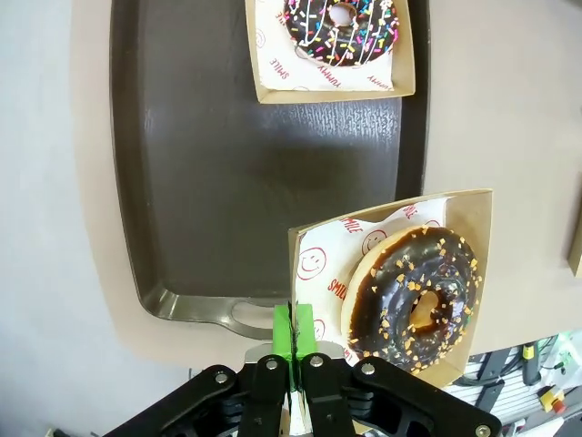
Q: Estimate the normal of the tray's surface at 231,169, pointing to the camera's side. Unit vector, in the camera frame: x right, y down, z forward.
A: (0.01, 0.34, -0.94)
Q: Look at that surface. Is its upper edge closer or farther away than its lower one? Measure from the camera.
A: closer
